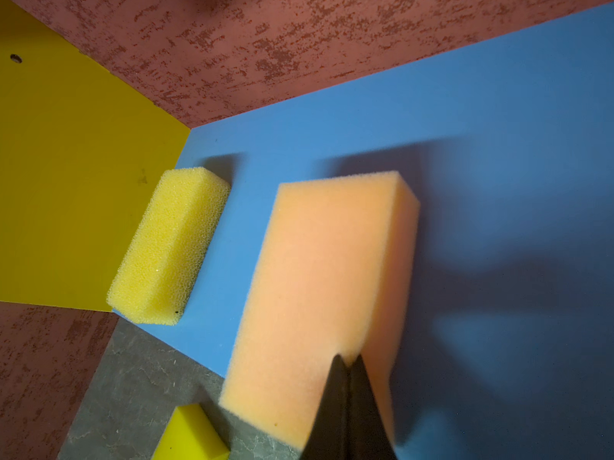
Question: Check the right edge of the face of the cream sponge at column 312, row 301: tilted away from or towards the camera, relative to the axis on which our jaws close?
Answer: towards

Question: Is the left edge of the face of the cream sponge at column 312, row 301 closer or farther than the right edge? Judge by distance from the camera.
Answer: farther

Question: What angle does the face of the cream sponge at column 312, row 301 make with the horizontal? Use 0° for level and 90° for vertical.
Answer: 2 degrees

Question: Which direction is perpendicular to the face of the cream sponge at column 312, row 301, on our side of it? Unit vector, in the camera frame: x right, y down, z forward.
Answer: (-0.62, -0.33, -0.71)

